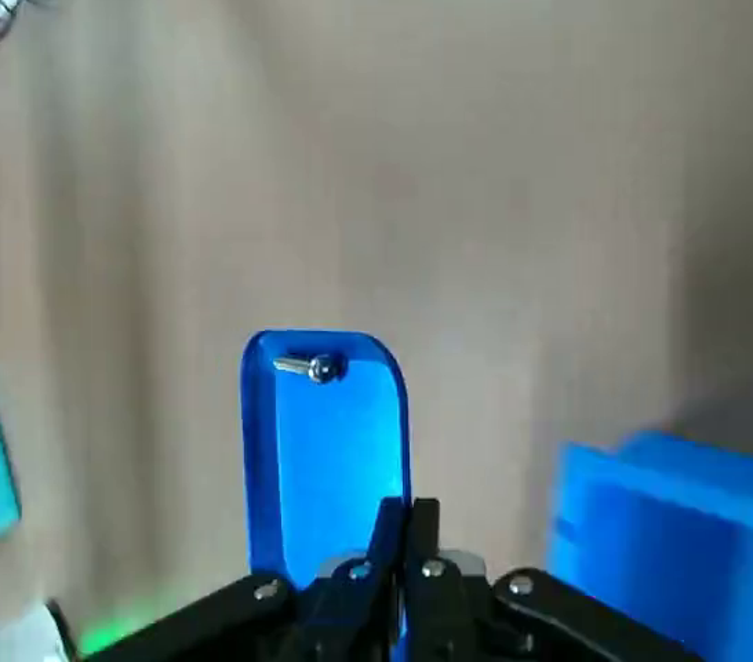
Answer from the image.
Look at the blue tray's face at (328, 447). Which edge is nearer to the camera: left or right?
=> right
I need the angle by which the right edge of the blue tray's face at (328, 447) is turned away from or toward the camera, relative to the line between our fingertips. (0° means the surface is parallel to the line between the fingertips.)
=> 26 deg toward
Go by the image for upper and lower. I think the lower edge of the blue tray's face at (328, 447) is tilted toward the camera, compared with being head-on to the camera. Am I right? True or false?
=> false
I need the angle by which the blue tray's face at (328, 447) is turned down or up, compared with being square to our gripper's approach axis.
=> 1 deg up
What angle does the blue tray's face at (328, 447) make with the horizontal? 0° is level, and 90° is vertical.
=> 10 deg
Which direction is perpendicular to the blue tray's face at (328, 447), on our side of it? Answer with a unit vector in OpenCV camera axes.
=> (-0.54, 0.08, -0.84)
